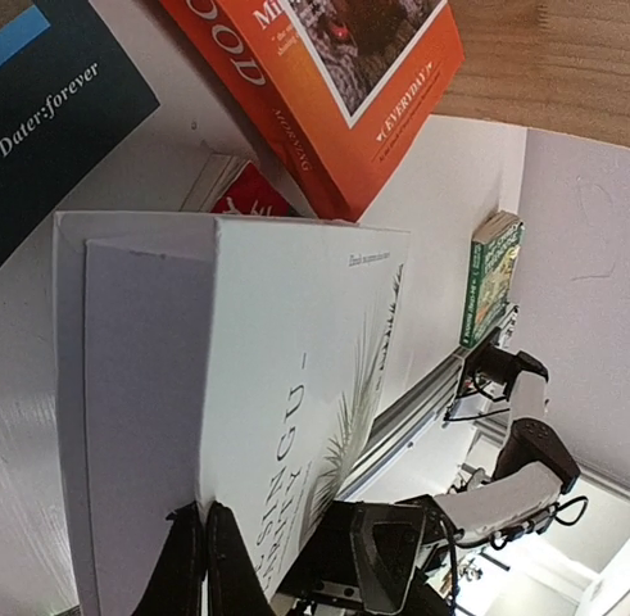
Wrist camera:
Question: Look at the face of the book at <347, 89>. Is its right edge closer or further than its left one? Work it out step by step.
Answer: Normal (right, down, forward): (0.73, 0.37, -0.57)
Result: Further

